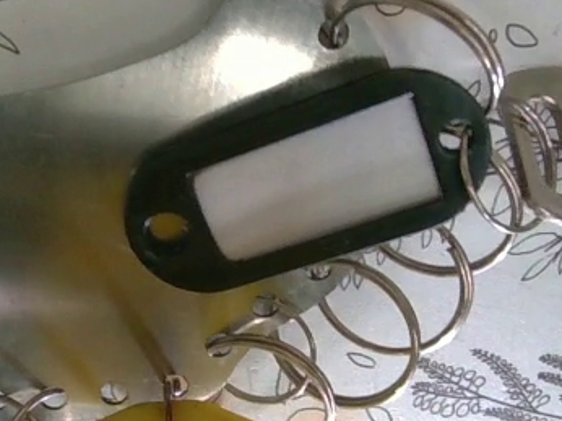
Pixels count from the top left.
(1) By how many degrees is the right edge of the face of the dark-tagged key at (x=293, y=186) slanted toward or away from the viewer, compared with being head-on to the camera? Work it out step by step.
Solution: Normal (right, down, forward): x=0.06, y=0.35, z=-0.94
Result: away by 4 degrees
